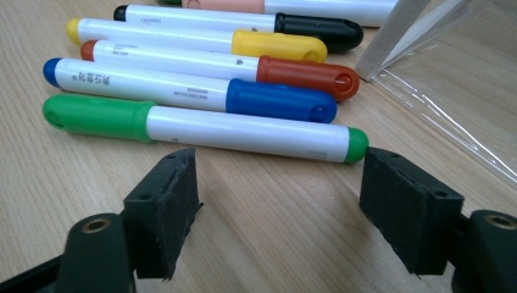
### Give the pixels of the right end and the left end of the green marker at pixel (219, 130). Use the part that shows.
(367, 149) and (42, 109)

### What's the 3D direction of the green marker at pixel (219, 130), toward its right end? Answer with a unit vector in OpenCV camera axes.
x=0.99, y=0.12, z=-0.03

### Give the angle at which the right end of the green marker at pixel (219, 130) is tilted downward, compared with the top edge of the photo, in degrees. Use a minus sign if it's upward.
7

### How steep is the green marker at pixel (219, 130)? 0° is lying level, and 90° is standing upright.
1°

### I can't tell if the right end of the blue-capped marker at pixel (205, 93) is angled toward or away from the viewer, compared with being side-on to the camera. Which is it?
toward

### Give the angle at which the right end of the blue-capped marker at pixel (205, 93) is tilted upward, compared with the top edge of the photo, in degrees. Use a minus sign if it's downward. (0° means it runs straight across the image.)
-7

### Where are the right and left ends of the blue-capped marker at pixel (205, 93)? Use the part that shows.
(336, 110) and (43, 72)

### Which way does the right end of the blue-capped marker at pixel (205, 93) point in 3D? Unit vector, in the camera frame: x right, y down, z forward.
x=0.99, y=0.15, z=-0.09

